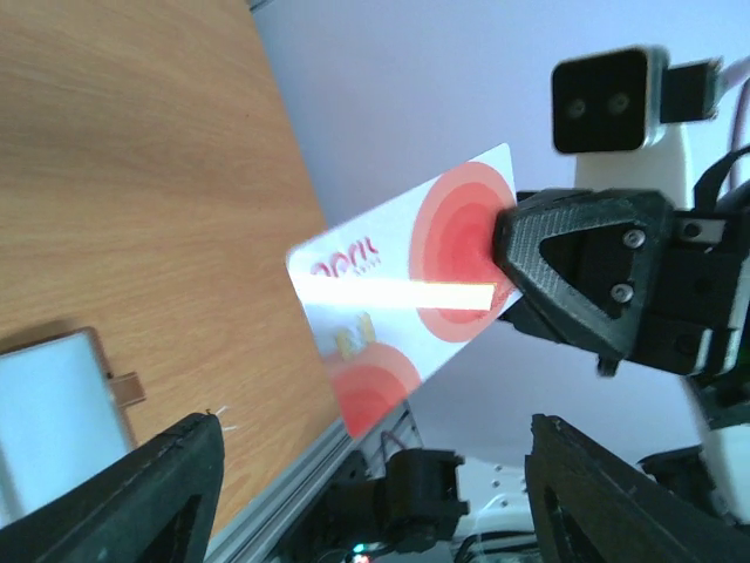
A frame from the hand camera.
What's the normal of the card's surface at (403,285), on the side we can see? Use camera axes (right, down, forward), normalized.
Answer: [0.65, 0.12, -0.75]
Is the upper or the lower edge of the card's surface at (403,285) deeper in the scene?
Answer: the lower edge
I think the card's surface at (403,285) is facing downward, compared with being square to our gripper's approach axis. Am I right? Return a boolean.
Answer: false
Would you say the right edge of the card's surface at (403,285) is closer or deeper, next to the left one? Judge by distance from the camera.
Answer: deeper
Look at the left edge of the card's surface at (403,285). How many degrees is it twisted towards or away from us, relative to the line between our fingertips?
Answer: 41 degrees towards us
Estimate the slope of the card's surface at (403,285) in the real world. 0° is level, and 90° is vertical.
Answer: 37 degrees
